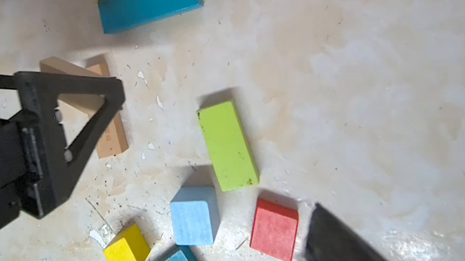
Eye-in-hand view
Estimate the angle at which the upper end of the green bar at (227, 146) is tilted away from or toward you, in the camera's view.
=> toward me by 10 deg
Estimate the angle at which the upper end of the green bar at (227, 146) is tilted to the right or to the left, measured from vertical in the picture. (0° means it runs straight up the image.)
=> to the left by 17 deg
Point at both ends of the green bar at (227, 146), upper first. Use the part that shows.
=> (214, 105) and (240, 189)
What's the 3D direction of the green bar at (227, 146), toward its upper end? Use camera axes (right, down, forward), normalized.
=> x=-0.29, y=-0.95, z=-0.14
